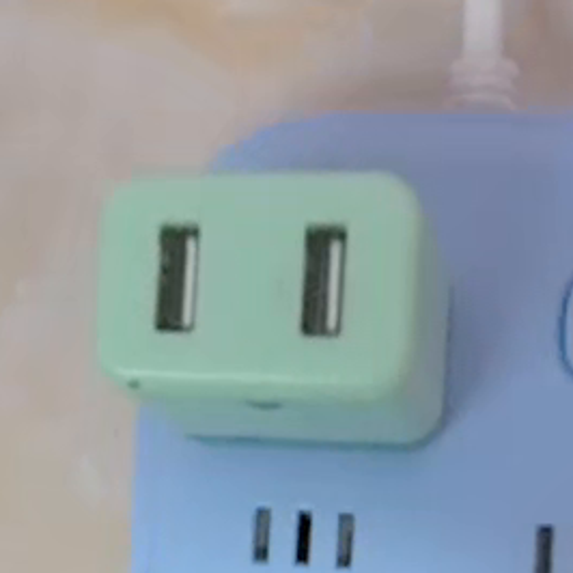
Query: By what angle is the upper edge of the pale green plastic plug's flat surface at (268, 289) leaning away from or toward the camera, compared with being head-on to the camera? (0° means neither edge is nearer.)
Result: away by 13°
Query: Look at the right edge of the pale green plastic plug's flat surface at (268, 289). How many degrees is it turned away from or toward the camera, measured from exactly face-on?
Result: toward by 12°
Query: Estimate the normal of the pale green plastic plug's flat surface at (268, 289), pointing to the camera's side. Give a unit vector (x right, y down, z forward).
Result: (-0.20, -0.23, -0.95)
